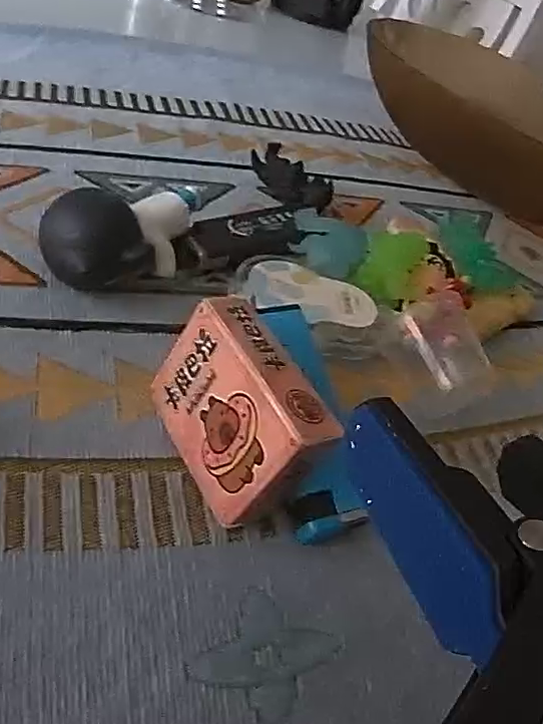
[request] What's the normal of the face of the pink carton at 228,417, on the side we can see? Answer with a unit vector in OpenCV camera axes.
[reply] x=-0.68, y=0.05, z=-0.73
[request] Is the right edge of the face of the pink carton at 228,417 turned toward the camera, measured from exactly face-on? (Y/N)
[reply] Y
